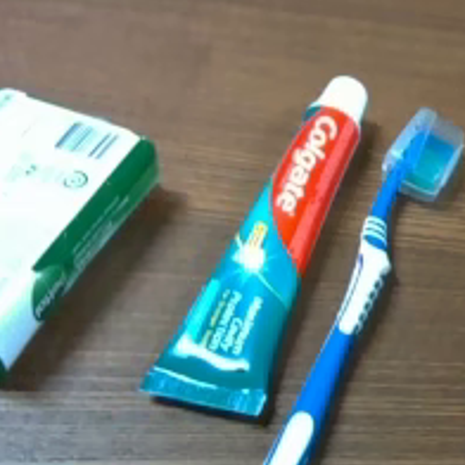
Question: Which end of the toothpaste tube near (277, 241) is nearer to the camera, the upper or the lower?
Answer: the lower end

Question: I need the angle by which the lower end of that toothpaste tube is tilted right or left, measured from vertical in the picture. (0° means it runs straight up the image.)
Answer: 26° left

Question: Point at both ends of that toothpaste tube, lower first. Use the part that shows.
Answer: (194, 409) and (357, 80)

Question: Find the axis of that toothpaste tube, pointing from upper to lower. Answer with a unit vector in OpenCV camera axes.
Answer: (-0.39, 0.76, -0.51)

